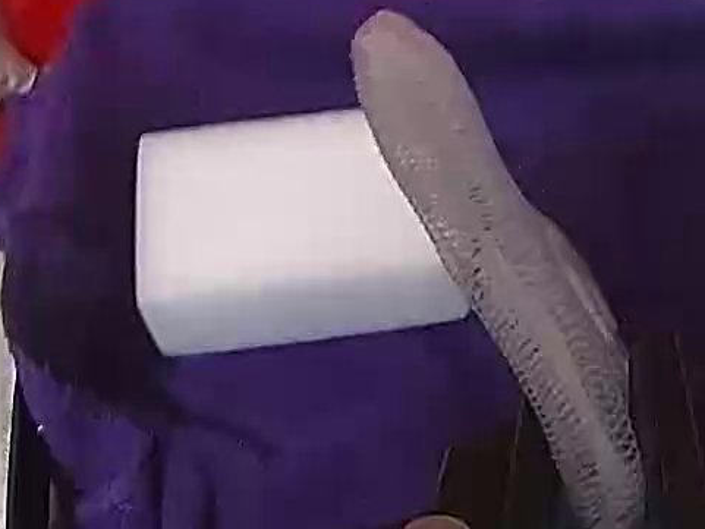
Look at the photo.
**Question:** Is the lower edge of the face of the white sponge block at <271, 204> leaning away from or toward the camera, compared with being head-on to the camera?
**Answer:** Toward.

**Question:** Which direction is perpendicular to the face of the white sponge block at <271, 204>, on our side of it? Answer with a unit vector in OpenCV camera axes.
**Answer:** [-0.02, -0.48, -0.88]

